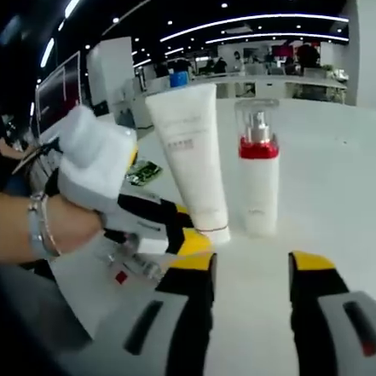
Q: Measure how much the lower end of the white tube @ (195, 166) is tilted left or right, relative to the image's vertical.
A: 16 deg right.
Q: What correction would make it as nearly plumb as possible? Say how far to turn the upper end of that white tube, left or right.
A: Turn it 2 deg right.
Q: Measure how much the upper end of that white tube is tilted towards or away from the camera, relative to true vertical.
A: 2 deg away.
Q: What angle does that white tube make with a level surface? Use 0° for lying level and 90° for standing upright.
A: 87 deg.
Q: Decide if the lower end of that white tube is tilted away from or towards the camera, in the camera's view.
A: Away.
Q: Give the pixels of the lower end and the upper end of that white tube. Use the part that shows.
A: (221, 243) and (176, 87)
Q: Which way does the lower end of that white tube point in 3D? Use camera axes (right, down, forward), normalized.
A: [0.29, 0.78, 0.55]
